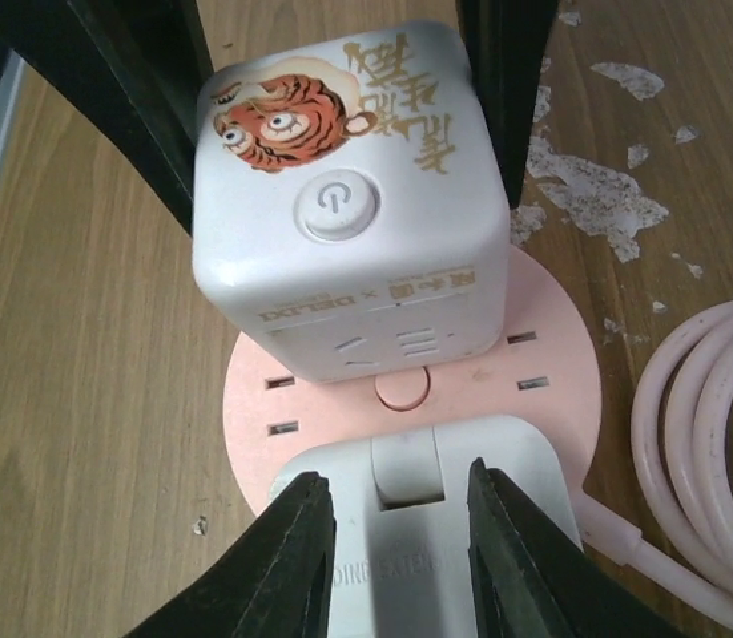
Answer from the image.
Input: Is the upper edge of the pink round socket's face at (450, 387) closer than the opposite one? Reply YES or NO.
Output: NO
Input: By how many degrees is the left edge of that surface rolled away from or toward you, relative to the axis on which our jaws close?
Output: 8° away from me
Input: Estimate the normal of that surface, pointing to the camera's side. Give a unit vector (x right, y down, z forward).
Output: x=-0.20, y=-0.39, z=-0.90
